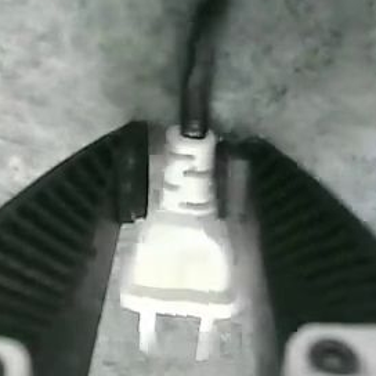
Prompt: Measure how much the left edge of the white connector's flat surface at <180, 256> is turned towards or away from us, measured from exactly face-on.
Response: 4° away from us

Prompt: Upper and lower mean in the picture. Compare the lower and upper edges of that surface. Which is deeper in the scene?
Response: the lower edge

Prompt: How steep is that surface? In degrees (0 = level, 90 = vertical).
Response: 38°

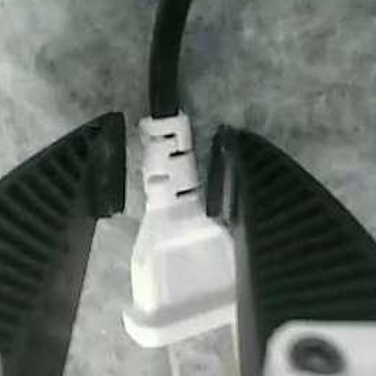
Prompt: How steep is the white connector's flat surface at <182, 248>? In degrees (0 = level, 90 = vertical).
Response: 21°

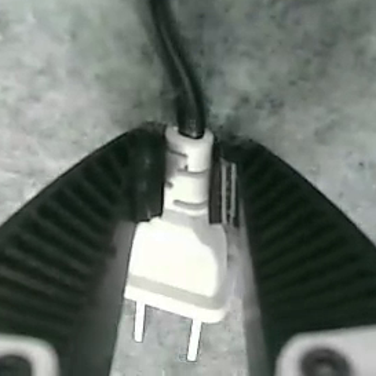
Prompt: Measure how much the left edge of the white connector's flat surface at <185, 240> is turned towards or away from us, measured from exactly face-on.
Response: 13° away from us

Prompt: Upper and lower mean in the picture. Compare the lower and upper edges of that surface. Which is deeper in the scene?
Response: the lower edge

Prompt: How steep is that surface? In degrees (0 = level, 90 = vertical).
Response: 17°

